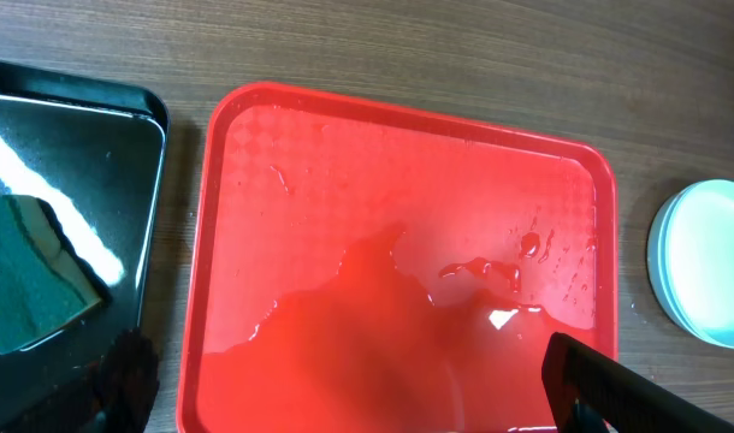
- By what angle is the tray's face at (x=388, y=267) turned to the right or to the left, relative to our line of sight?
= Right by 21 degrees.
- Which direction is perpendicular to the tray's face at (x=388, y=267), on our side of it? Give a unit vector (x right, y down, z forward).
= [0.31, -0.08, -0.95]
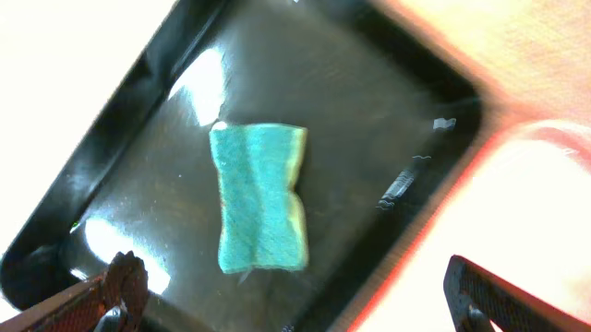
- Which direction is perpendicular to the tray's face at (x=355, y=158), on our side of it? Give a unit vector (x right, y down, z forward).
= [0.03, 0.10, -0.99]
